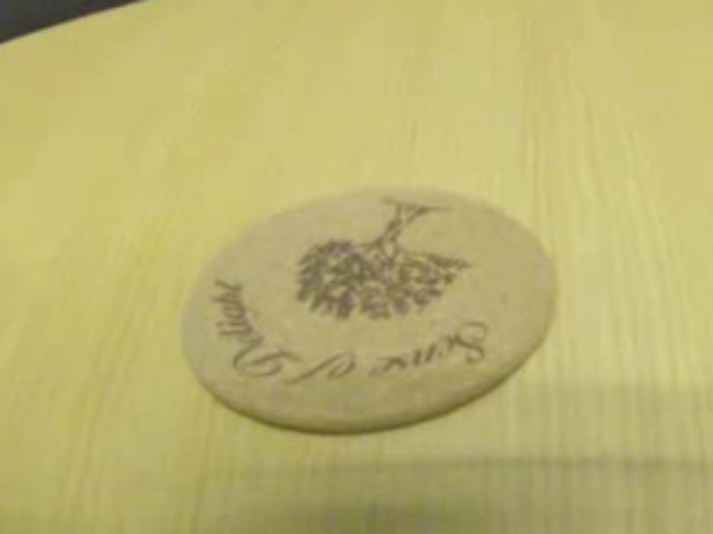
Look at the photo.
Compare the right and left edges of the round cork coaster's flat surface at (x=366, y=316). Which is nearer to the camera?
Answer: right
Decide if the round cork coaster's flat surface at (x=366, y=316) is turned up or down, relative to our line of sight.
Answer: up
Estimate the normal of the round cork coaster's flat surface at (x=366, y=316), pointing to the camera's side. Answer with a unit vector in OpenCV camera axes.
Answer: x=-0.12, y=-0.70, z=-0.70
